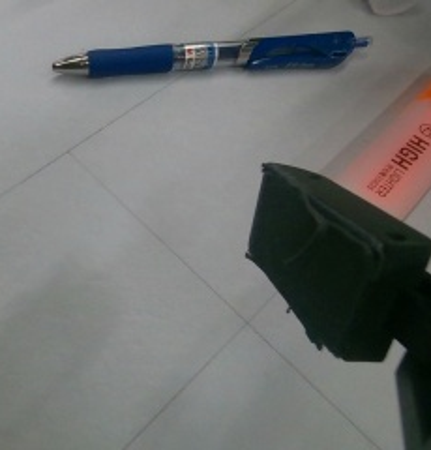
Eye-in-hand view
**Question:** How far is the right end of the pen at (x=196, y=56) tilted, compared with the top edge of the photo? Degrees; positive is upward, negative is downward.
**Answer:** 3

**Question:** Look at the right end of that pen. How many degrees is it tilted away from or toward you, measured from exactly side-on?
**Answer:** 22 deg away

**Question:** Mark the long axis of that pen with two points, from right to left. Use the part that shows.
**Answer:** (x=369, y=47) and (x=53, y=64)

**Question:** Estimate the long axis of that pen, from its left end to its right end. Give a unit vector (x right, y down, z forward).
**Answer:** (0.93, -0.08, 0.37)

